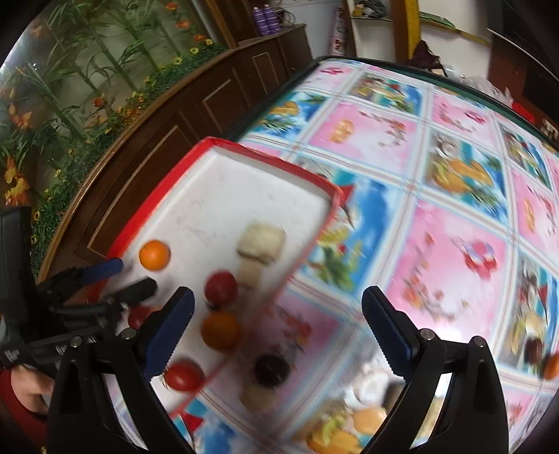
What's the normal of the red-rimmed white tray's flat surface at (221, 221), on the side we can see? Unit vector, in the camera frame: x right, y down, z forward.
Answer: [-0.21, -0.45, -0.87]
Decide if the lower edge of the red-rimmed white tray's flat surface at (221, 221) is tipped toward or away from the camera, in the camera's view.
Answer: toward the camera
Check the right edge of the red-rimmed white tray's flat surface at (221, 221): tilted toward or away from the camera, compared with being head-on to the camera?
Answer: toward the camera
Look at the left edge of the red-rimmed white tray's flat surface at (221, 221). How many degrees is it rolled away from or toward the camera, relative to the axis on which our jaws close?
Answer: away from the camera by 13 deg
